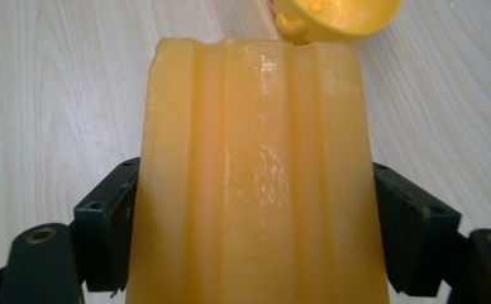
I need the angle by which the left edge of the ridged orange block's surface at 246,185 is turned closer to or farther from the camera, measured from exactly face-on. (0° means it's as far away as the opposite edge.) 5° closer to the camera
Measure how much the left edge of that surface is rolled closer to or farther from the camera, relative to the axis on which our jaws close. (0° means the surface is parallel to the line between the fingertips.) 1° farther from the camera
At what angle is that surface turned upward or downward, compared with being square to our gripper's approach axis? 32° upward
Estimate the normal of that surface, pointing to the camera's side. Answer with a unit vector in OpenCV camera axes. [0.08, -0.25, -0.97]
